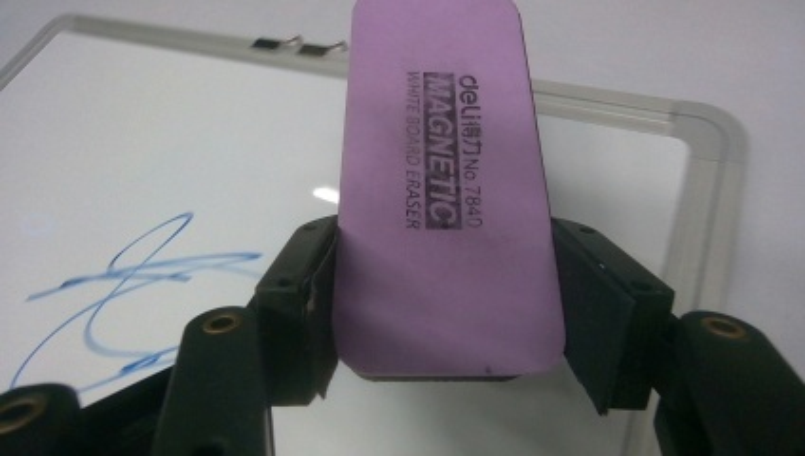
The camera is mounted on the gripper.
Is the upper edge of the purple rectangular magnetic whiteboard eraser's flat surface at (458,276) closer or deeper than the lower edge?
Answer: deeper
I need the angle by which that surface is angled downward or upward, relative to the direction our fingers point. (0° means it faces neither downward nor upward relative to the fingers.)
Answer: 37 deg up
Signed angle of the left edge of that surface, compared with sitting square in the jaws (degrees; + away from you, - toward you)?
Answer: 2
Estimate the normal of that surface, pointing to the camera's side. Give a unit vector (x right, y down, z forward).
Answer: x=-0.03, y=-0.33, z=-0.94
